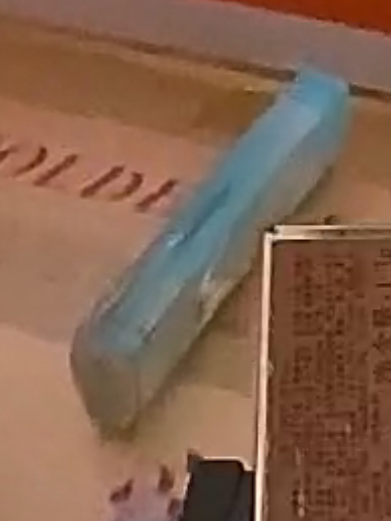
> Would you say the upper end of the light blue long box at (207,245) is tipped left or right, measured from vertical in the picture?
right
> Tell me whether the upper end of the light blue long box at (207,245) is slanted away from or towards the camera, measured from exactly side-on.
away
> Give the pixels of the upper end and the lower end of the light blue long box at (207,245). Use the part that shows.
(336,75) and (79,416)
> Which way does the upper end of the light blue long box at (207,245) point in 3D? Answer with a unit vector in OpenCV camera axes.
[0.50, -0.66, 0.55]
